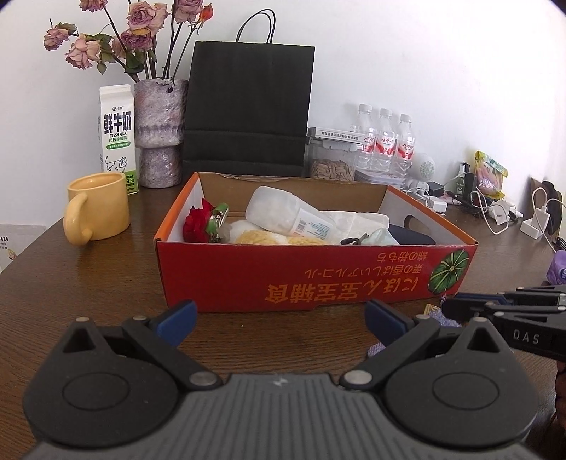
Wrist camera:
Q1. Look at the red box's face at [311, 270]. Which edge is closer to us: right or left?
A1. left

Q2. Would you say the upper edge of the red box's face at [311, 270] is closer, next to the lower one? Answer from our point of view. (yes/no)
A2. yes

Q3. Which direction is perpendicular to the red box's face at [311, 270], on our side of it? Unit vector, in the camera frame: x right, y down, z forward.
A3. (0.16, 0.46, -0.87)

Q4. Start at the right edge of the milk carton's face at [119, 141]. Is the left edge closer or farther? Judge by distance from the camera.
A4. closer

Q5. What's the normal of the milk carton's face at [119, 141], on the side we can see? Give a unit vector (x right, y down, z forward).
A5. (0.70, 0.35, -0.62)

